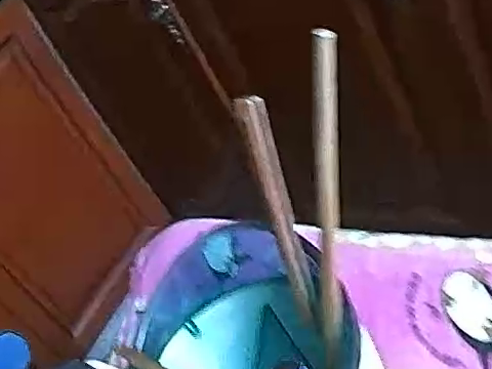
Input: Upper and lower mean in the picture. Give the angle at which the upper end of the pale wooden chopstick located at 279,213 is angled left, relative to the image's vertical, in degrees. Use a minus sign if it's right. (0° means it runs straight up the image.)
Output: 15
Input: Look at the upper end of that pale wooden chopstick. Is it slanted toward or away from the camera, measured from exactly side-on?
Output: toward
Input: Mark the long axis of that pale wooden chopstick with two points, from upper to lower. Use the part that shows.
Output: 248,94 and 313,331
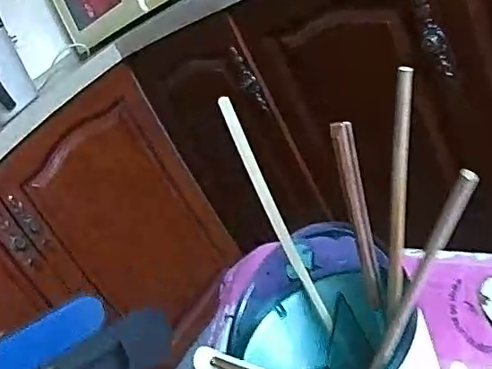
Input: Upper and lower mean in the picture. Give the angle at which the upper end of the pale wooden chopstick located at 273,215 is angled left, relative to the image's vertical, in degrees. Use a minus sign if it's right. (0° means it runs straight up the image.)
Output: 25
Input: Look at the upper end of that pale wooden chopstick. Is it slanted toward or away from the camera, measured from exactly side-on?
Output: toward
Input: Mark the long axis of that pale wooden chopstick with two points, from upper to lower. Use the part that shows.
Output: 222,96 and 331,331
